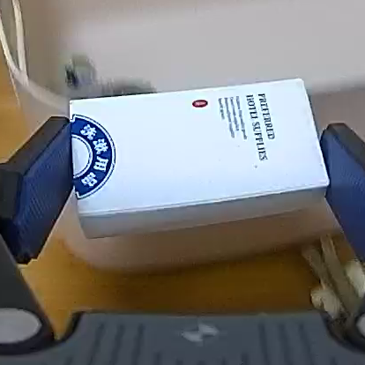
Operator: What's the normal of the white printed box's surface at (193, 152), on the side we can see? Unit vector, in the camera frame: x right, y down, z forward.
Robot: x=0.01, y=-0.38, z=-0.93
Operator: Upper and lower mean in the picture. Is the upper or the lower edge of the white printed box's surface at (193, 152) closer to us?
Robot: lower
